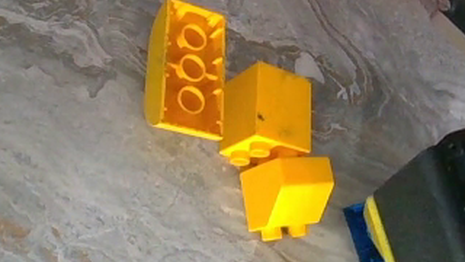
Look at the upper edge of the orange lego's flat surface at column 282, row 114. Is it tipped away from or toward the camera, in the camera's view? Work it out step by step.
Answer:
Normal (right, down, forward): (0.53, -0.28, -0.80)
Result: away from the camera
